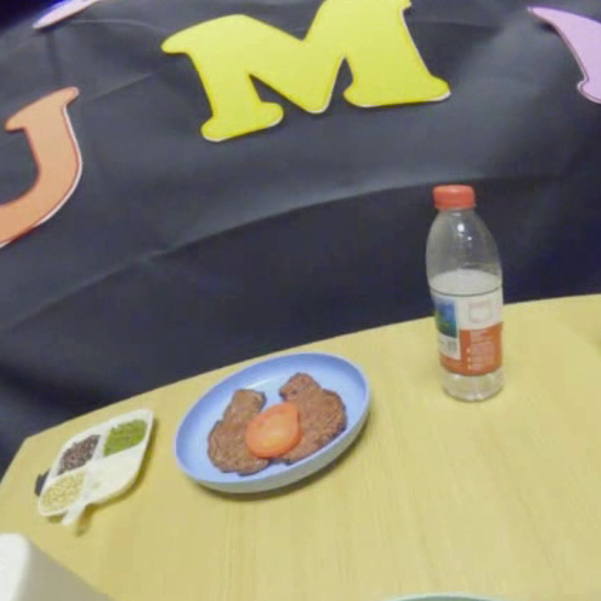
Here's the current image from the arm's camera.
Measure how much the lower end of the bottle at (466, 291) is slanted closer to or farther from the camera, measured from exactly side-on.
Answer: 18 degrees farther.
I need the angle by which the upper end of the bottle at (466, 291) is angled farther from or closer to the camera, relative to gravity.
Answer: 5 degrees farther.
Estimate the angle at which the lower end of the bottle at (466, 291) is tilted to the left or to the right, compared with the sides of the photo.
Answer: 7 degrees right.
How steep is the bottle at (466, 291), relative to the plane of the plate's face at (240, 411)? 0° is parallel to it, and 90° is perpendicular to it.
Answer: 82 degrees.
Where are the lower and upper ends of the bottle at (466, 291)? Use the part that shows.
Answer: (475, 401) and (448, 185)
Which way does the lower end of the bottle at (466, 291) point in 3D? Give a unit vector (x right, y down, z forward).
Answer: (0.25, 0.93, 0.26)
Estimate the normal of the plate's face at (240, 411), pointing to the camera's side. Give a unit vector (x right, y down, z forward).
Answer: (-0.29, -0.88, -0.38)
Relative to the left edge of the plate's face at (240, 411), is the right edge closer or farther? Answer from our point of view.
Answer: Closer.
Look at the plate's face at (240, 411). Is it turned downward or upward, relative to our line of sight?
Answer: Up.
